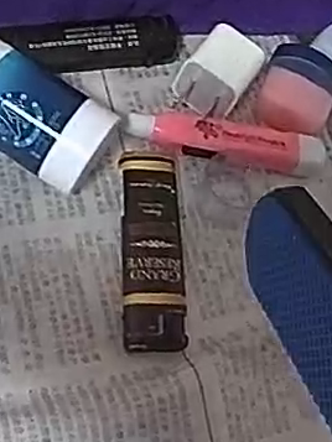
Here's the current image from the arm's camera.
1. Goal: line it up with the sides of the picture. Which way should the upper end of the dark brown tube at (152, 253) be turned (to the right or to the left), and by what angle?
Turn it right by 2 deg
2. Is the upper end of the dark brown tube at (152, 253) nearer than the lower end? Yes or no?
No
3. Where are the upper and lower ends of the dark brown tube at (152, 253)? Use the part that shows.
(147, 151) and (154, 354)
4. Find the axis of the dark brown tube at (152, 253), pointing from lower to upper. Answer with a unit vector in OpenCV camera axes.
[-0.06, -0.91, 0.42]
